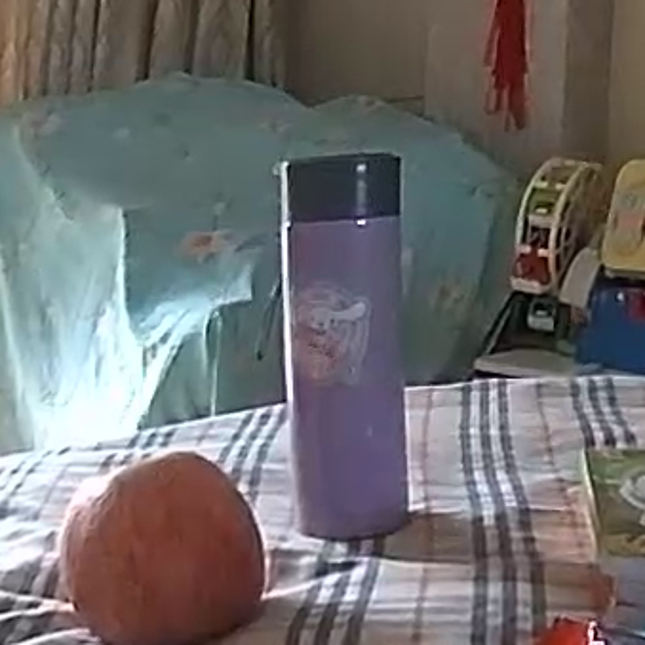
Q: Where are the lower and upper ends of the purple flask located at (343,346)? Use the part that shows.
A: (355,542) and (339,151)
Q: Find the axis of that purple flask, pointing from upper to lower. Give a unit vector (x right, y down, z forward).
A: x=0.06, y=1.00, z=0.05
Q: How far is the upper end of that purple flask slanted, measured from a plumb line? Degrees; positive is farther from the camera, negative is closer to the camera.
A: 4
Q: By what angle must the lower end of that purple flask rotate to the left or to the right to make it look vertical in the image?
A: Turn it left by 2°.
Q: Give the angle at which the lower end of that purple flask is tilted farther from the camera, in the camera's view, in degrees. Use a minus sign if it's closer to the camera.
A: 4
